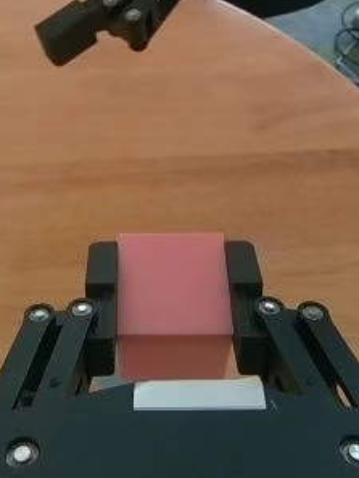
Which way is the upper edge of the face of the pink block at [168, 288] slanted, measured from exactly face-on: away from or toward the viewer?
Away
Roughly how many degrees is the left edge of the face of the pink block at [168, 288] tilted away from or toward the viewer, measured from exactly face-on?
0°
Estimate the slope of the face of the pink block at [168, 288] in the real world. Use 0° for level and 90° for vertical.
5°
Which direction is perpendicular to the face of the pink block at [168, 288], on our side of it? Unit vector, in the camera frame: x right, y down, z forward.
(0.02, -0.54, -0.84)
